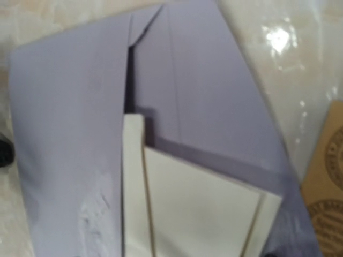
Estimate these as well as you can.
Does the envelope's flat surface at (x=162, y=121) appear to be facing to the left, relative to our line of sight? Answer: yes
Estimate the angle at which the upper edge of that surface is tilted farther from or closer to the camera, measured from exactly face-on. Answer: 2 degrees closer to the camera
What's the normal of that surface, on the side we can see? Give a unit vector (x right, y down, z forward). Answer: (-0.42, 0.05, -0.91)
